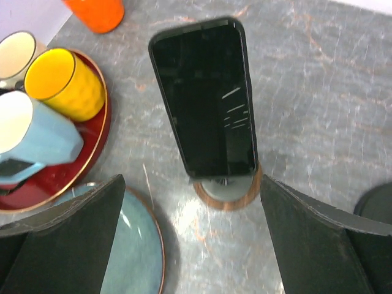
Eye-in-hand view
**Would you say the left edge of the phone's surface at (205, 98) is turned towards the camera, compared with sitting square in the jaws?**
Nope

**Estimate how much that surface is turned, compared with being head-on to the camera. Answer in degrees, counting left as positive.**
8

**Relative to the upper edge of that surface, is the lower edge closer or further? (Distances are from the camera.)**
Further

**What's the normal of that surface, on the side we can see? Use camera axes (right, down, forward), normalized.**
[-0.16, 0.57, -0.80]

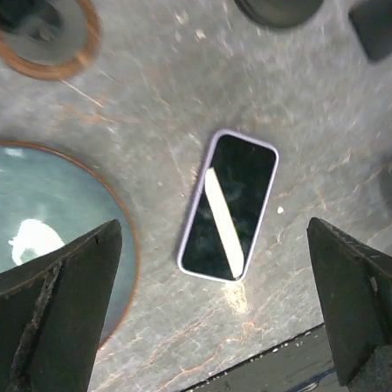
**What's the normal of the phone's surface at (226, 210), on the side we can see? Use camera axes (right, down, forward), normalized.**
[0.20, 0.10, -0.97]

